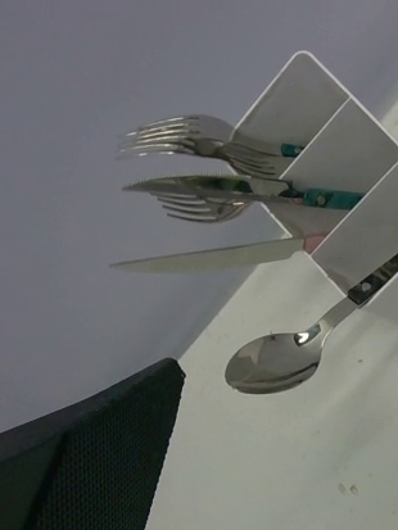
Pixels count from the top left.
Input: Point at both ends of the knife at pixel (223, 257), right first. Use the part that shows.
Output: (325, 243) and (112, 273)
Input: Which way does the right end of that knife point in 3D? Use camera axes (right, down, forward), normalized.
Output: [0.96, -0.15, 0.22]
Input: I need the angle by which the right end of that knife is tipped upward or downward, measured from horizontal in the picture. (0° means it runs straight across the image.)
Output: upward by 8 degrees
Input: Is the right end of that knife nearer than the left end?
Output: no
